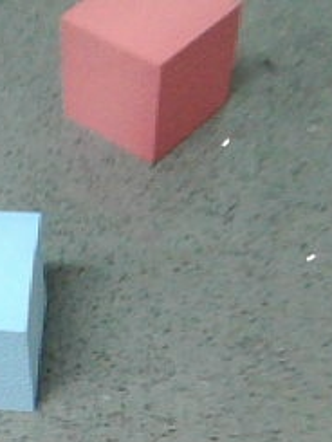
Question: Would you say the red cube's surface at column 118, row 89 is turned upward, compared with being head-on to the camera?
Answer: Nope.

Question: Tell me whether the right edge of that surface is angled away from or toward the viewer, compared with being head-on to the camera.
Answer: Toward.

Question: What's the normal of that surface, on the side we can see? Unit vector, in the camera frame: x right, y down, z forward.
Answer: [-0.61, 0.56, -0.56]

